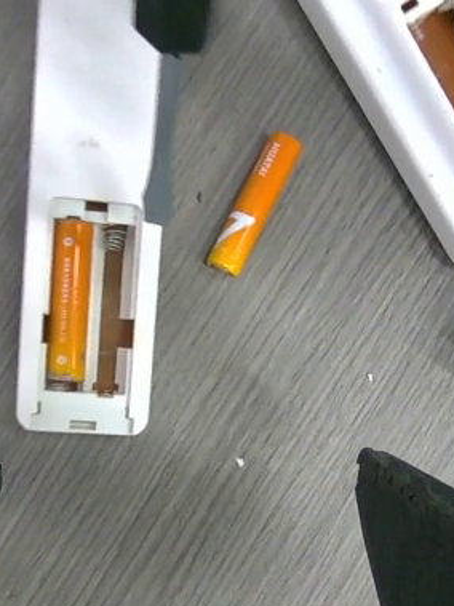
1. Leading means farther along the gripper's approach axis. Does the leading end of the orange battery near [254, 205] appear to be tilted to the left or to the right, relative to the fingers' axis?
To the right.
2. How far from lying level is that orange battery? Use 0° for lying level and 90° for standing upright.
1°.
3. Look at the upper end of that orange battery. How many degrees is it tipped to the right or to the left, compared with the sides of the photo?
To the right by 26°.
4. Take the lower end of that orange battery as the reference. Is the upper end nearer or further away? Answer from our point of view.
Further away.
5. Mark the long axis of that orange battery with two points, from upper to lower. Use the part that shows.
[289, 135] and [221, 272]
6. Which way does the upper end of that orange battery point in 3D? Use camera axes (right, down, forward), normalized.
[0.44, -0.89, 0.14]
